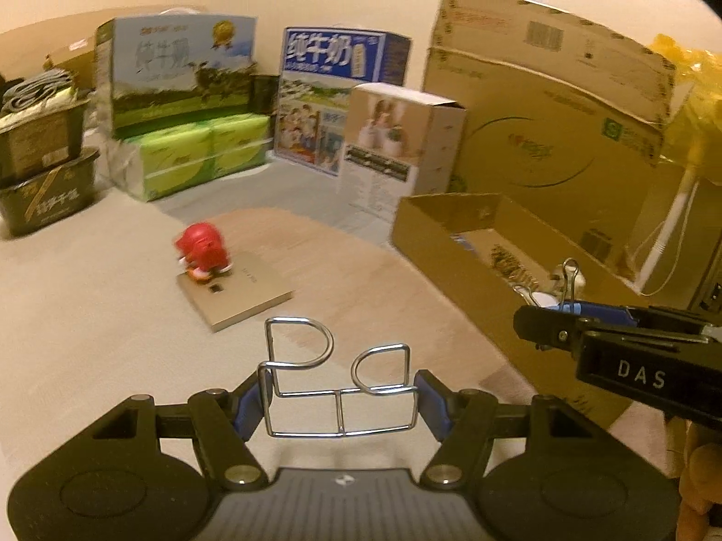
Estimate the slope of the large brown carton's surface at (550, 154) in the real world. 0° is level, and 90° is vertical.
90°
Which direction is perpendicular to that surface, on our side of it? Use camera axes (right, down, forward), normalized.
(-0.54, 0.40, -0.74)
